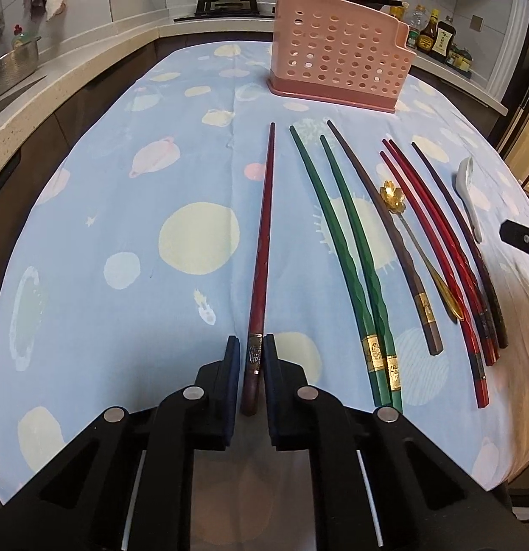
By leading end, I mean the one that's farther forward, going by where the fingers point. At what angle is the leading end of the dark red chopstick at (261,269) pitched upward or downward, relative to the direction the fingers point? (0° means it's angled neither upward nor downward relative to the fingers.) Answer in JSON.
{"direction": "up", "degrees": 46}
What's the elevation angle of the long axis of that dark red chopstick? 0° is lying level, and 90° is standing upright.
0°
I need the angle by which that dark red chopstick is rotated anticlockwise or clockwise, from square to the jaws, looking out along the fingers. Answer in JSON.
{"direction": "clockwise", "degrees": 8}
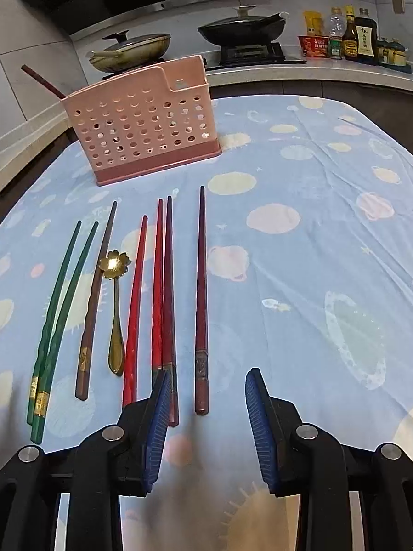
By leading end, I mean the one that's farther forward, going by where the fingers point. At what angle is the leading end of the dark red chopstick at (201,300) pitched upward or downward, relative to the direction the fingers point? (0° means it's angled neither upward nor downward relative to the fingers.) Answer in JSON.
{"direction": "up", "degrees": 39}
